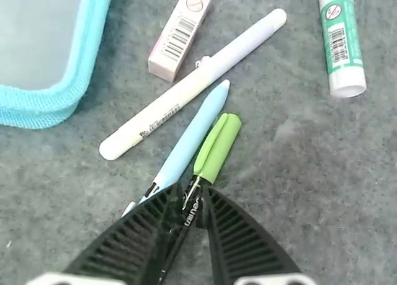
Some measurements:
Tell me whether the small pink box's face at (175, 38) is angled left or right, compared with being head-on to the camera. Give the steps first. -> Normal (right, down, forward): [0.43, -0.06, -0.90]
Result: right
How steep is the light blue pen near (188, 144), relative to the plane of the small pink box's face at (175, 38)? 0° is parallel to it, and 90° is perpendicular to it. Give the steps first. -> Ends: lower (147, 207); upper (229, 81)
Axis, upper to lower (right, down, forward): [-0.51, 0.79, -0.34]
Other normal: [0.43, -0.06, -0.90]
Result: 2°
